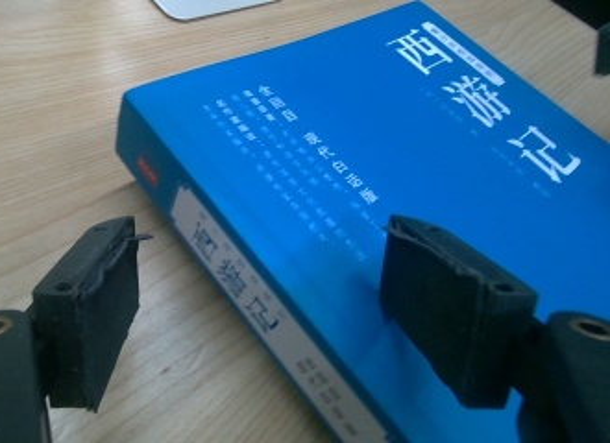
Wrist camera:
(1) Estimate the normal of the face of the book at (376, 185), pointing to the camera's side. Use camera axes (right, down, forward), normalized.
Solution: x=0.39, y=-0.50, z=-0.77
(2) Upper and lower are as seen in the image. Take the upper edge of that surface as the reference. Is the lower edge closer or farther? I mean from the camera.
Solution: closer
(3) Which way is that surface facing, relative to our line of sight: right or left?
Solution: right
